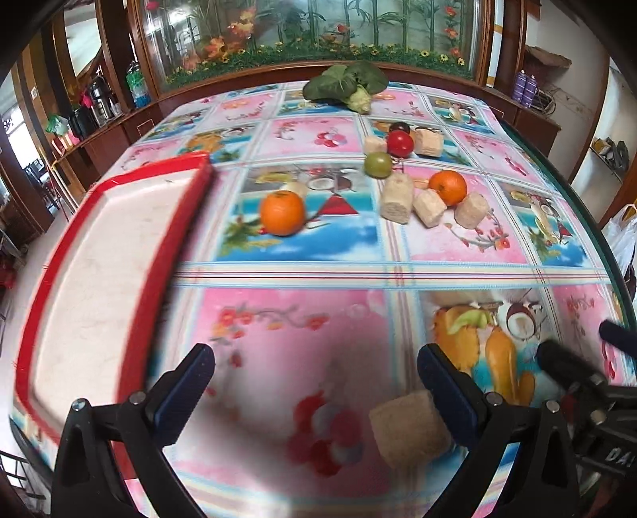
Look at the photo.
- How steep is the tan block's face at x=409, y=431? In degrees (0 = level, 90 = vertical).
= 1°.
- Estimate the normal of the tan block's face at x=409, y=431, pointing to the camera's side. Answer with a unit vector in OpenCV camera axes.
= x=-0.04, y=-0.61, z=-0.79
